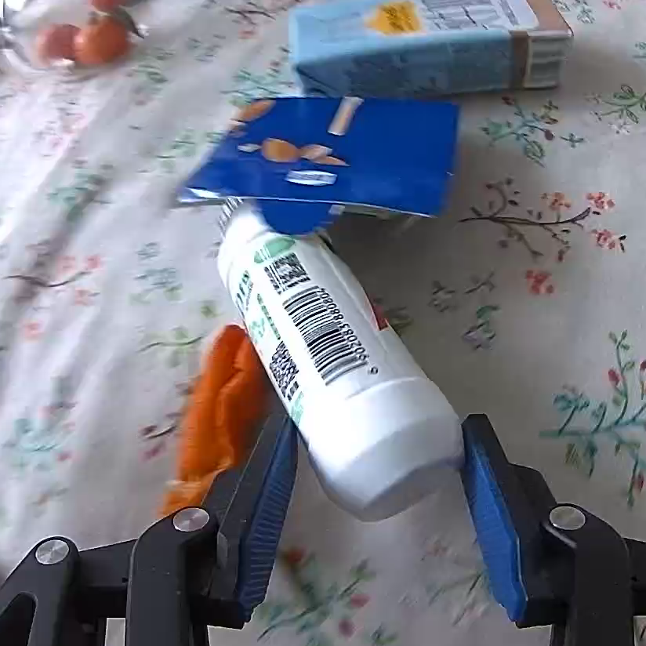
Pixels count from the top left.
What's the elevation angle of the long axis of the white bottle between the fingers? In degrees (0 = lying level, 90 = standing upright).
14 degrees
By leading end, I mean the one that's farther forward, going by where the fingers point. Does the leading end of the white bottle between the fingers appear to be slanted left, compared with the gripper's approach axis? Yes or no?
yes
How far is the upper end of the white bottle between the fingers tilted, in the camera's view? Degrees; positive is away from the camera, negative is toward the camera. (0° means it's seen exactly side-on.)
40
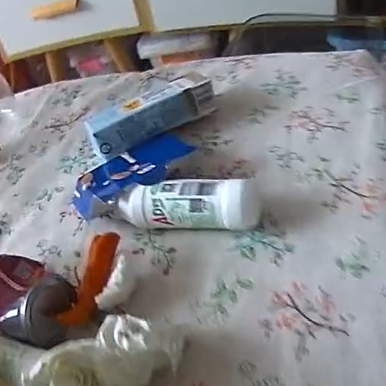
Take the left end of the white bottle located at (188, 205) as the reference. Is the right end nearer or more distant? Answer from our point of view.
nearer
